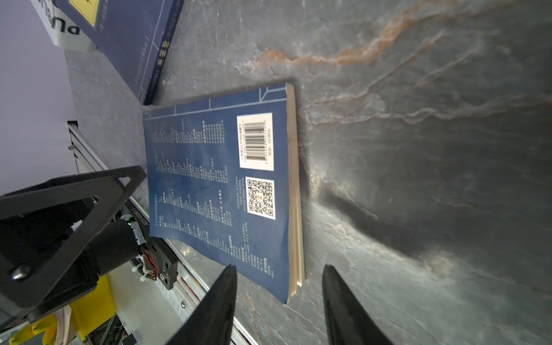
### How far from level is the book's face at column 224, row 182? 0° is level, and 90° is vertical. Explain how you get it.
Normal (right, down, forward): (-0.58, 0.19, -0.79)
Up: (-0.56, 0.26, -0.79)
Result: 4 deg.

